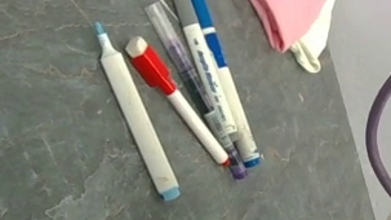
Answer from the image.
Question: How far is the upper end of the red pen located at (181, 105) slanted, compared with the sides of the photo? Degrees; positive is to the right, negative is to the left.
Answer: -38

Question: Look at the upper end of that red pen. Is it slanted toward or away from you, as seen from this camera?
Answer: toward

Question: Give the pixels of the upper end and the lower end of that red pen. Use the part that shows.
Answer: (130, 40) and (227, 165)

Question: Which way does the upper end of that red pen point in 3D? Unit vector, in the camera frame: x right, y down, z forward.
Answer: [-0.53, -0.70, -0.48]

